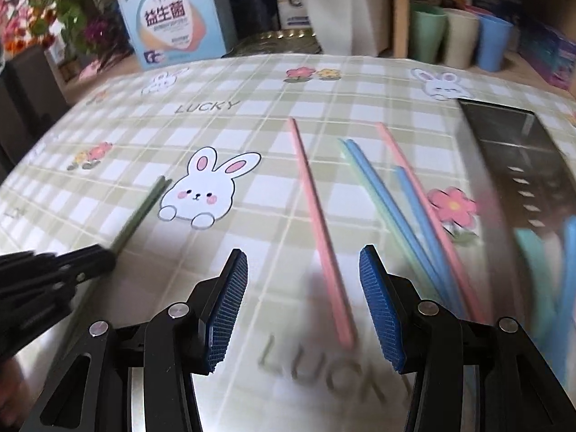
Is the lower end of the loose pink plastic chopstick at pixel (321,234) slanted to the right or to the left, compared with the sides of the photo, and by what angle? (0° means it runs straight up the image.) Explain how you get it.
Ends: lower (350,350); upper (291,117)
Result: 14 degrees to the right
